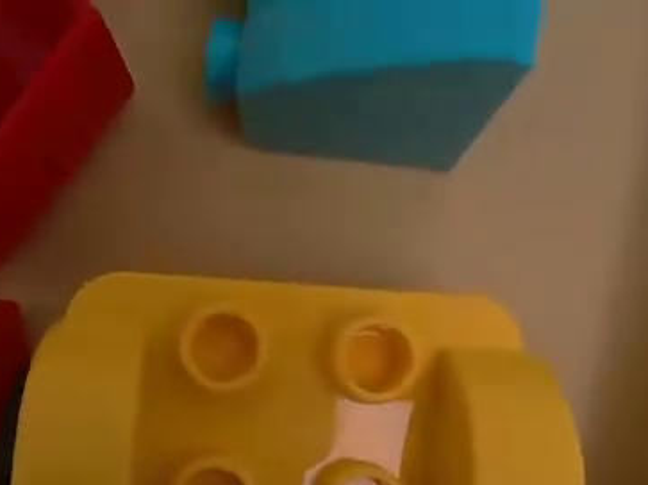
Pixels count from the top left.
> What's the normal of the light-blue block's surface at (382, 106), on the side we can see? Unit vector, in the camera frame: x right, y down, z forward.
x=-0.11, y=0.95, z=-0.29
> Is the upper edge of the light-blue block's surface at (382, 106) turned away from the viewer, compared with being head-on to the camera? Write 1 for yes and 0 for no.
0
